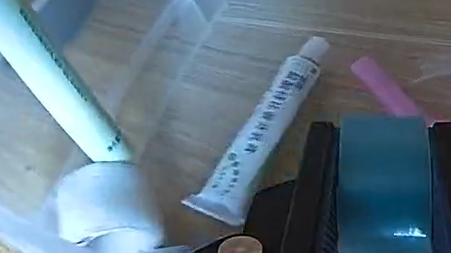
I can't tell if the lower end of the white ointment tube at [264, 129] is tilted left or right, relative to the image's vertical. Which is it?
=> left
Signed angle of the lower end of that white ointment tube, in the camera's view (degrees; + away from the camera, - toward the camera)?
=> -21
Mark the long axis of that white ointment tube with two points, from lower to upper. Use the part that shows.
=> [209, 221] and [321, 37]
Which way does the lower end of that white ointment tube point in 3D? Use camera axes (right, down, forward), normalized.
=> x=-0.52, y=0.79, z=-0.32
